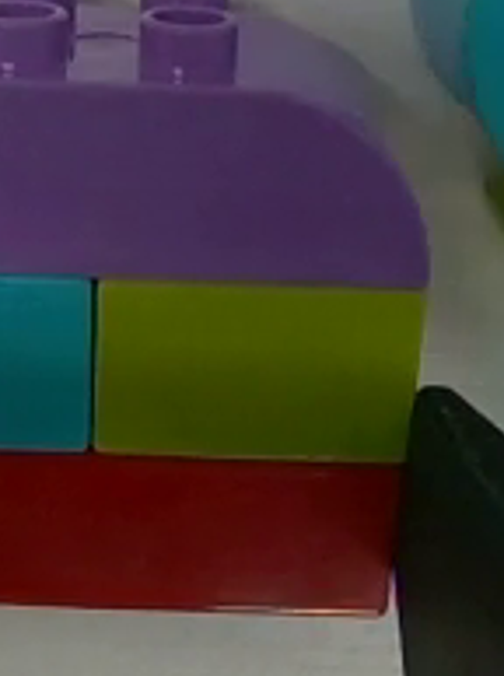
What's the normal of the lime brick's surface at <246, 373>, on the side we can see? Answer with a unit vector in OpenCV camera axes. x=0.06, y=0.43, z=-0.90
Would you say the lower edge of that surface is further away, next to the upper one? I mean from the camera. Yes
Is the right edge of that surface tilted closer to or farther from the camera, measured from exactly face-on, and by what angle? Farther by 3°
